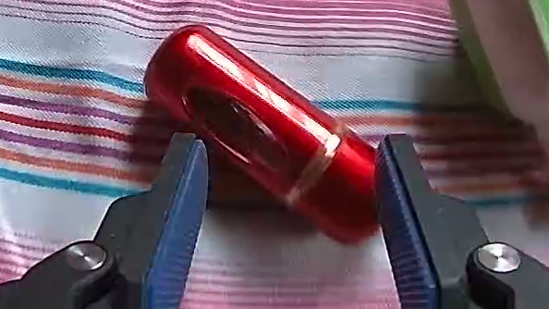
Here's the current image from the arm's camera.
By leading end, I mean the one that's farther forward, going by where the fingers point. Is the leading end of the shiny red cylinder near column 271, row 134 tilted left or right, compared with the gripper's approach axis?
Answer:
Left
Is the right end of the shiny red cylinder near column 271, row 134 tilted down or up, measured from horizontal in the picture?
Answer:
Down
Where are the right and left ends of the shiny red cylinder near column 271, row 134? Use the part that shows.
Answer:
column 382, row 221 and column 163, row 42
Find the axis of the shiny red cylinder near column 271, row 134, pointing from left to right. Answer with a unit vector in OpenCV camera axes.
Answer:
[0.77, 0.64, 0.02]
